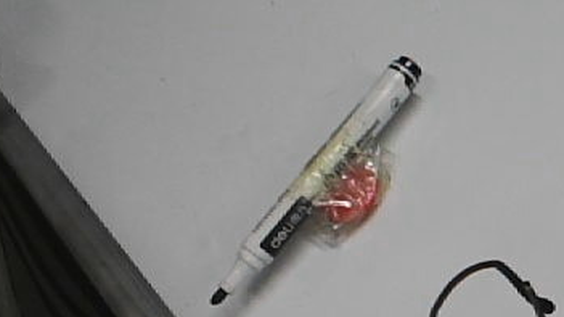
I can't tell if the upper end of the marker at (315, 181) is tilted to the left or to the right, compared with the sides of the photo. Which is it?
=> right
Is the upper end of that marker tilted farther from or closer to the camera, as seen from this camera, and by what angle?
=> 7° farther
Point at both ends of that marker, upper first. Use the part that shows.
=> (413, 62) and (213, 304)
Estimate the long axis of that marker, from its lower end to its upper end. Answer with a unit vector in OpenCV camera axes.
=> (0.63, -0.77, 0.11)
